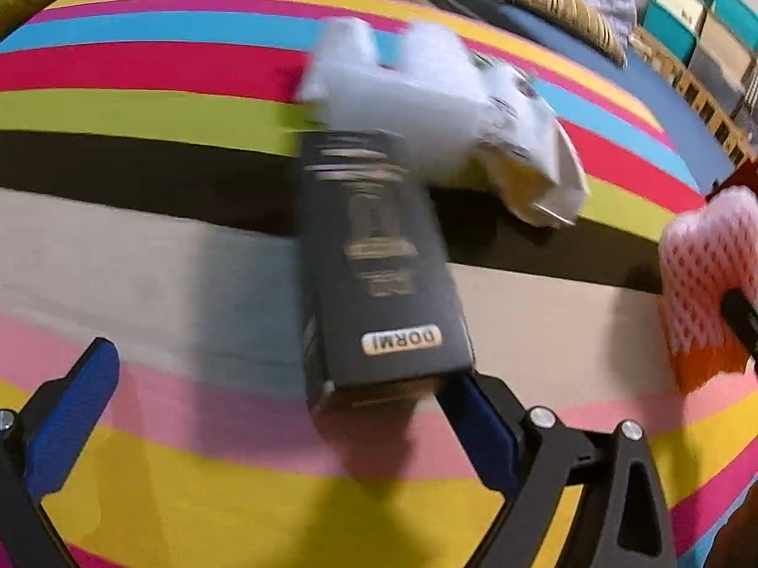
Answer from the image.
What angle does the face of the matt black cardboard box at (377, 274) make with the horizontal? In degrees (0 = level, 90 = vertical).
1°.
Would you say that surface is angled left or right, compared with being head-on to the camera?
Right.
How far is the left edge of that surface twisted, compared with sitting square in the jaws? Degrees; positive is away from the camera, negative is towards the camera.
-1
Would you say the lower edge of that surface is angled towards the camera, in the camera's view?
Yes.
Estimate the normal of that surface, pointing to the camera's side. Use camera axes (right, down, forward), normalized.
x=0.27, y=-0.44, z=-0.85
